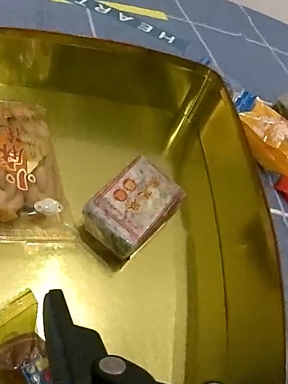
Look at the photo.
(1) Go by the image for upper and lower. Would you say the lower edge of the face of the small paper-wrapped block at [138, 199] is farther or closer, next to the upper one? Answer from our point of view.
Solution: closer
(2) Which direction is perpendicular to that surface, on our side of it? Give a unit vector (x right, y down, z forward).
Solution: (0.36, -0.50, -0.79)
